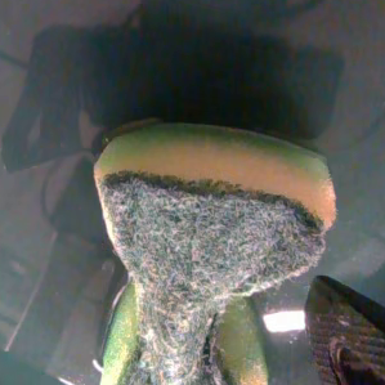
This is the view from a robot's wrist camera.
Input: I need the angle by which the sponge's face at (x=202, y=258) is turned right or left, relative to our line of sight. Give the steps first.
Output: Normal (right, down, forward): x=-0.02, y=0.50, z=-0.87
Result: left by 1 deg
